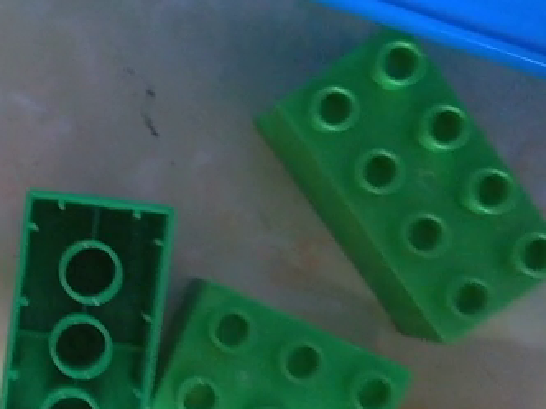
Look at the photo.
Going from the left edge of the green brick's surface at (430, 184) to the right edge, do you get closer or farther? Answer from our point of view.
Farther.
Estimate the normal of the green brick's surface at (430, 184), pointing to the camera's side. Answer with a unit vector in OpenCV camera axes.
(0.25, -0.05, -0.97)
